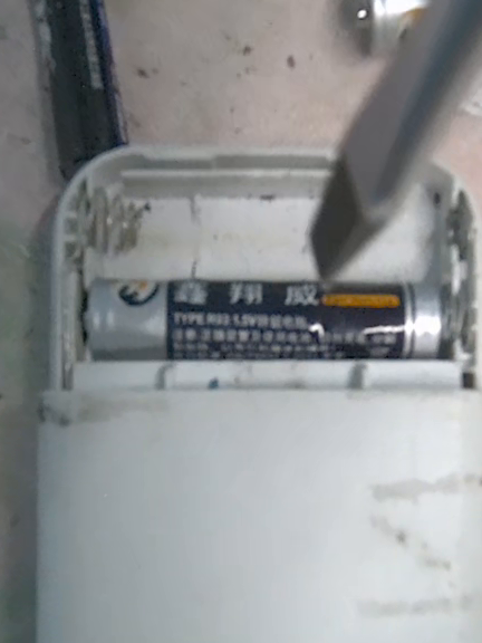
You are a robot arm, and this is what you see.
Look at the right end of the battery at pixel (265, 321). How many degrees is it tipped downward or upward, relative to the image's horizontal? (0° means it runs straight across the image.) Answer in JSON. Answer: {"direction": "none", "degrees": 0}
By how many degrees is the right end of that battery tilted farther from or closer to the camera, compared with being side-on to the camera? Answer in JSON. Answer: {"direction": "farther", "degrees": 2}
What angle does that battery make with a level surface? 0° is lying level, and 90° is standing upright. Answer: 7°.
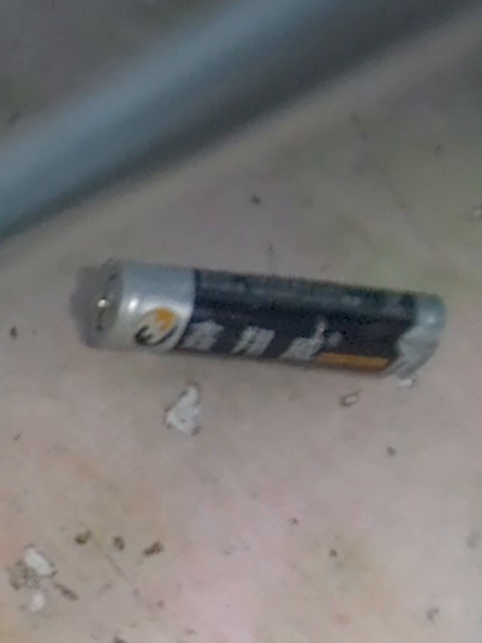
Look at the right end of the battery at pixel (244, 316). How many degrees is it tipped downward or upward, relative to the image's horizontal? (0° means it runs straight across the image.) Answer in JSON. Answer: {"direction": "down", "degrees": 7}
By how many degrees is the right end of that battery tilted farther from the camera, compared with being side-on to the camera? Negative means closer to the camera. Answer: 26
